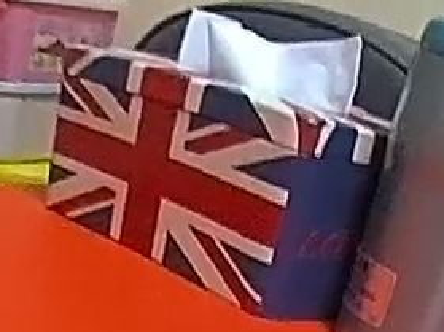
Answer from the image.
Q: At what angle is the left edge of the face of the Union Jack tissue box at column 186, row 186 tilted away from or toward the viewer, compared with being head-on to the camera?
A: 48° away
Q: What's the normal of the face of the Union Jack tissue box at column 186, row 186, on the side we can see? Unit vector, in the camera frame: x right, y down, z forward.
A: (-0.72, -0.03, -0.69)
